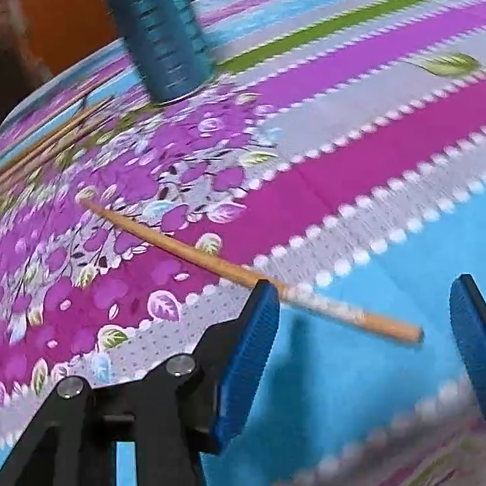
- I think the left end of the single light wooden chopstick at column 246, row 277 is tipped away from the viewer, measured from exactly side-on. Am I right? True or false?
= true
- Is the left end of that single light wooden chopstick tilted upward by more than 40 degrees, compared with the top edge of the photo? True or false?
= false
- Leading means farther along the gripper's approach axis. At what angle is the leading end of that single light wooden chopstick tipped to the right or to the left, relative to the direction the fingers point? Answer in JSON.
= {"direction": "left", "degrees": 64}
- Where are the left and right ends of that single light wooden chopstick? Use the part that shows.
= column 79, row 199 and column 423, row 338
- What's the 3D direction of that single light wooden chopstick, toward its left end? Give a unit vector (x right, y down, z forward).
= [-0.74, -0.25, 0.63]
